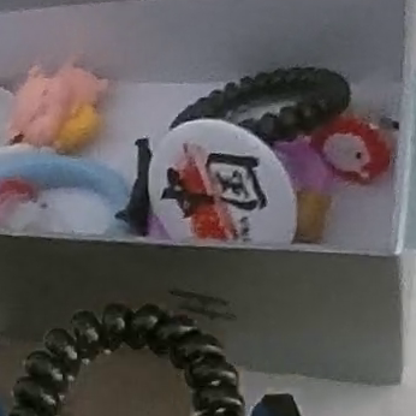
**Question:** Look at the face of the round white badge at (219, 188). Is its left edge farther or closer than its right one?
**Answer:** Farther.

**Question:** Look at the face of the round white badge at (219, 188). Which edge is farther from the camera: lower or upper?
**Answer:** The lower edge.

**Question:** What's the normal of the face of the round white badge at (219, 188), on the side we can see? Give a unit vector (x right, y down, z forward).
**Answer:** x=-0.49, y=0.41, z=-0.77

